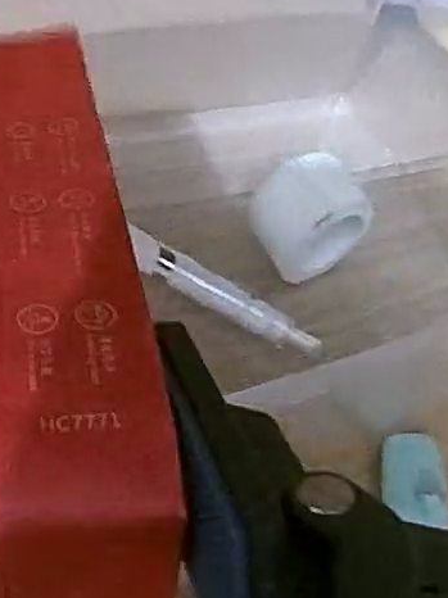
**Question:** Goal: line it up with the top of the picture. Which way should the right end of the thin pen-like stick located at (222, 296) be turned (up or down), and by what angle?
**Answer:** turn it up by 30°

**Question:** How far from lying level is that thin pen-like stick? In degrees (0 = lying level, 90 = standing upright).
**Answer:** 7°

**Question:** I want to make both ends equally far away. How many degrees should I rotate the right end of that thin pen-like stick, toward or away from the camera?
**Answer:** turn it toward the camera by 7°

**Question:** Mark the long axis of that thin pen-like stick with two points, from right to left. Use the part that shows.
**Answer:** (320, 353) and (122, 239)

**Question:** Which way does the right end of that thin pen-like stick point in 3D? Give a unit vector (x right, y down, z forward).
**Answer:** x=0.86, y=0.50, z=0.12

